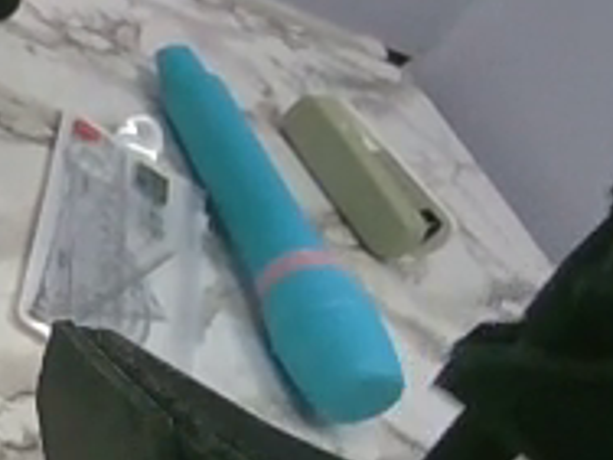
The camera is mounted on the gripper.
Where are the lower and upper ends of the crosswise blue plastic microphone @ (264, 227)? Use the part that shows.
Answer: (368, 417) and (166, 47)
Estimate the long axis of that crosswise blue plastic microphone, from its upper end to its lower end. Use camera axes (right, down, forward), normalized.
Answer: (0.36, 0.68, -0.64)
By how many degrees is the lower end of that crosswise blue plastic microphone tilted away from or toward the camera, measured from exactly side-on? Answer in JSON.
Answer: {"direction": "toward", "degrees": 41}
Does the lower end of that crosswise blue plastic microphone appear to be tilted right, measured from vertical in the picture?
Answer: Yes.
